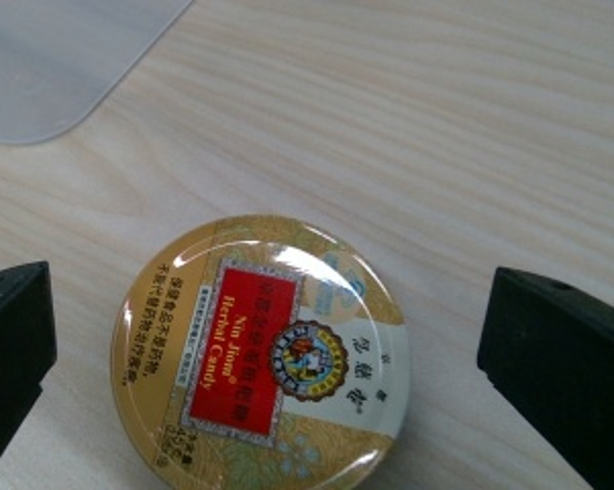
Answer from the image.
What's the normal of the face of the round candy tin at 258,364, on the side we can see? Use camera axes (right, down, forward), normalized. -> [0.13, -0.39, -0.91]
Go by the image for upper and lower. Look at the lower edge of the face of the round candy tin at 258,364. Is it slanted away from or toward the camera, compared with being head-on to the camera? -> Toward.
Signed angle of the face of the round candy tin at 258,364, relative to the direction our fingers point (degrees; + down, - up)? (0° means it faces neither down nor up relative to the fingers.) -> -41
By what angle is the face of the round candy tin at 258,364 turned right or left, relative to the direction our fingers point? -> 4 deg left.
